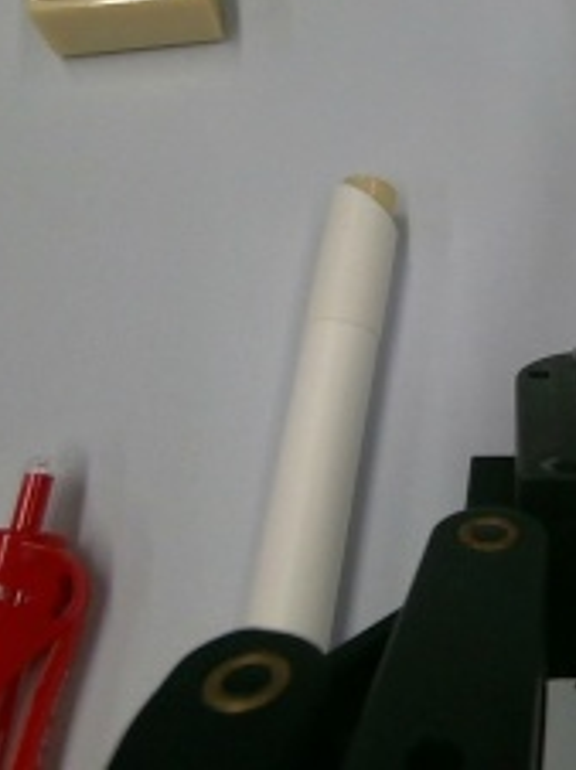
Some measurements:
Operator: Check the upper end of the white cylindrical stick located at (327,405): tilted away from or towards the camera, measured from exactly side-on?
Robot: away from the camera
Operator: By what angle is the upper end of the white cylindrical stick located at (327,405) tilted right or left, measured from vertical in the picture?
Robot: 11 degrees right
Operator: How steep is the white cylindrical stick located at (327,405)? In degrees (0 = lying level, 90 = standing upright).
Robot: 4 degrees
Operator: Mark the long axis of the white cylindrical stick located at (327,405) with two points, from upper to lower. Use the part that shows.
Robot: (371,178) and (282,645)
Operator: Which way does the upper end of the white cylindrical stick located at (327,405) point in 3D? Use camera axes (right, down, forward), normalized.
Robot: [0.19, -0.97, 0.18]
